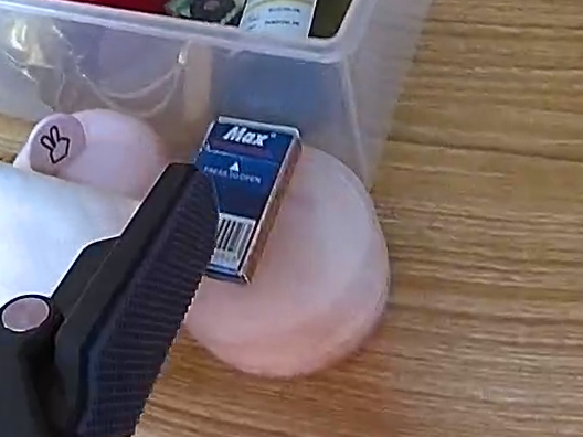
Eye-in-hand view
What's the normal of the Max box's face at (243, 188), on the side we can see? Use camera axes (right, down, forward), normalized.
x=-0.19, y=-0.50, z=-0.84
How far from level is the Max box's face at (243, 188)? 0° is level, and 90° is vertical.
2 degrees
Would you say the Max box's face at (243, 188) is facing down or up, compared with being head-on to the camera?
up
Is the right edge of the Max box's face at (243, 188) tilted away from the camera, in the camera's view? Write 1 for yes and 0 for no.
0
